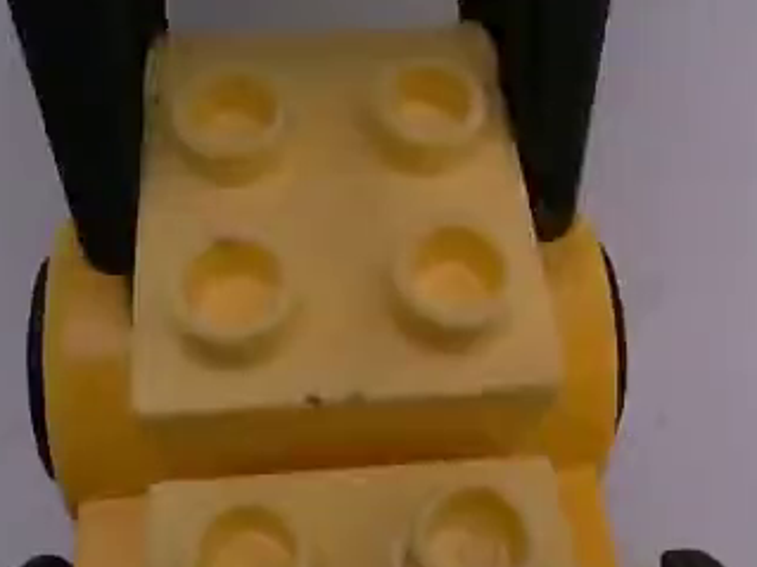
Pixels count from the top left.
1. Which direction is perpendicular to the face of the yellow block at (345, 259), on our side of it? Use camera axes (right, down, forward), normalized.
(0.03, -0.46, -0.88)
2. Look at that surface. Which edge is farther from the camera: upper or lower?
Upper
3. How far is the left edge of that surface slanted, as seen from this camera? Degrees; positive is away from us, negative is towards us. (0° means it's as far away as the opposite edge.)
0
